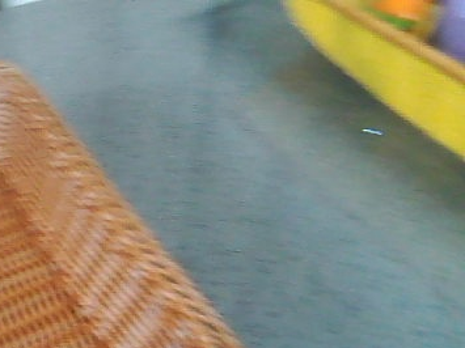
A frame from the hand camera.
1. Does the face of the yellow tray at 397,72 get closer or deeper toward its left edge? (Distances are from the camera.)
deeper
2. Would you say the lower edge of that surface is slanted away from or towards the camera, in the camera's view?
away
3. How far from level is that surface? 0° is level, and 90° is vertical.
78°
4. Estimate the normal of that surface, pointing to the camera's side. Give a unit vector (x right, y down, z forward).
[-0.83, 0.42, -0.37]
